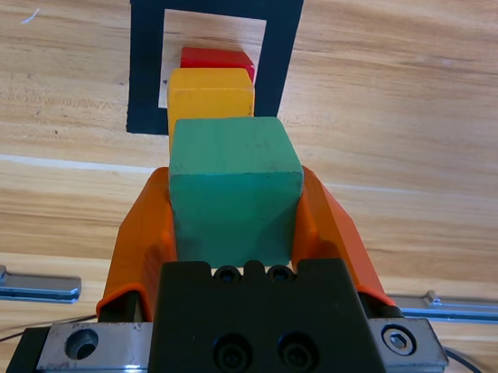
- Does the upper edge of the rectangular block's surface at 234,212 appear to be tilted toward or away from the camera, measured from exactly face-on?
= toward
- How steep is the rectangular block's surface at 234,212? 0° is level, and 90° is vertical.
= 3°
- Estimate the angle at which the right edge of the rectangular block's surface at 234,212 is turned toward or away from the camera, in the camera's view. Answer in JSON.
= {"direction": "away", "degrees": 5}
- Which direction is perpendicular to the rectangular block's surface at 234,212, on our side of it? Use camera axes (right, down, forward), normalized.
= x=0.11, y=0.55, z=-0.83
